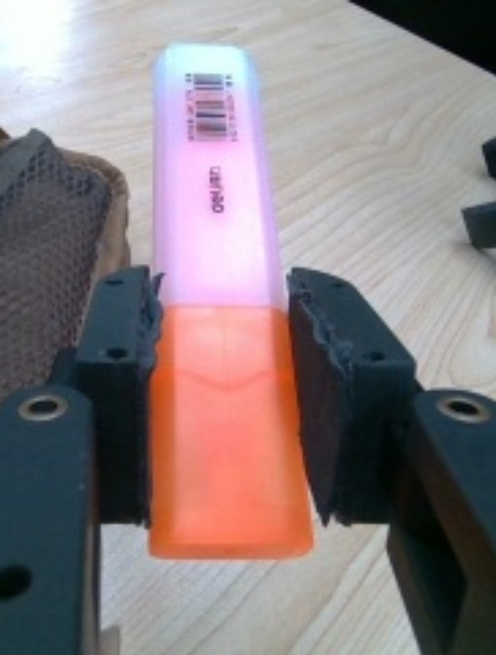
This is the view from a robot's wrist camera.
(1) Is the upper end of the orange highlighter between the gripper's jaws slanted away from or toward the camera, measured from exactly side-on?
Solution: away from the camera
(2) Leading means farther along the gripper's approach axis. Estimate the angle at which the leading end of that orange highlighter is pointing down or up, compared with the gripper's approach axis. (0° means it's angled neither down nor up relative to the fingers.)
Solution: up by 47°
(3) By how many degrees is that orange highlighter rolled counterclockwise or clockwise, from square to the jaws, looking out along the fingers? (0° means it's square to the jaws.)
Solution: counterclockwise by 5°
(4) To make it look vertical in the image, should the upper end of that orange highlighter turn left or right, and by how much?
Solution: turn it right by 6°
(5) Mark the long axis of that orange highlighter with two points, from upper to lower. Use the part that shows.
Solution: (x=189, y=43) and (x=240, y=560)
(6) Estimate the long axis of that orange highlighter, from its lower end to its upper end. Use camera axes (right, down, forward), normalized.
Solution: x=-0.11, y=-0.90, z=0.42
